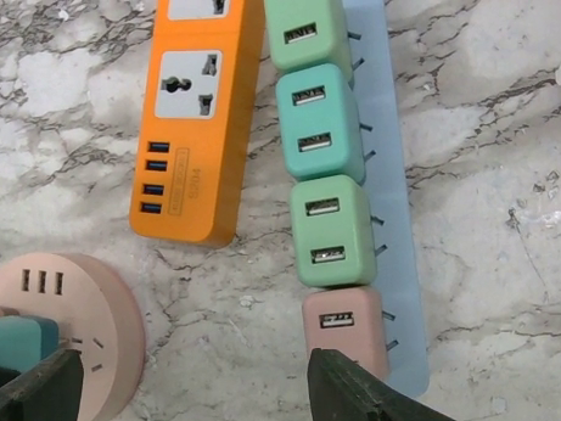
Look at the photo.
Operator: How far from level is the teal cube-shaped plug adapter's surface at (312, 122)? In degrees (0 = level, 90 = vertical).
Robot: 0 degrees
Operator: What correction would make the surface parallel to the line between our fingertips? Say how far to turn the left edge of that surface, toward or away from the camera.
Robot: turn it toward the camera by 23 degrees
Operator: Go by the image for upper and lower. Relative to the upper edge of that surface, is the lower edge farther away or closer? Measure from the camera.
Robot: closer
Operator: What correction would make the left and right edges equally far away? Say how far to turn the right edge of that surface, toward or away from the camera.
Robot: turn it away from the camera by 14 degrees
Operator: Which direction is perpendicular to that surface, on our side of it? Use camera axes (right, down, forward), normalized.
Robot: [-0.28, -0.14, -0.95]
